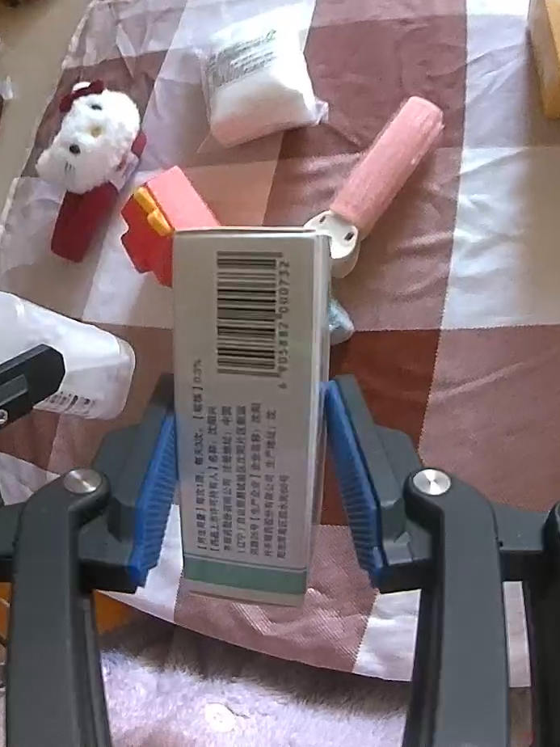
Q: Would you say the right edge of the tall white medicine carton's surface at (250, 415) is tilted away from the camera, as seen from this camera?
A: no
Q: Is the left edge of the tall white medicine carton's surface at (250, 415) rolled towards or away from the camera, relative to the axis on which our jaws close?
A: away
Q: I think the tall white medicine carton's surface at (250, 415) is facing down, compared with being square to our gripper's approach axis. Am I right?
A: no
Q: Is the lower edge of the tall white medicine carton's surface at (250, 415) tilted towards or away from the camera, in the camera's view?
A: away
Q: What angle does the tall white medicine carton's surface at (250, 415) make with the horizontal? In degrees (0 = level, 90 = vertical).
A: 18°
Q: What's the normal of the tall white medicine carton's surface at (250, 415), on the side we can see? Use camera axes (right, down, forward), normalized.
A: x=-0.17, y=0.25, z=-0.95
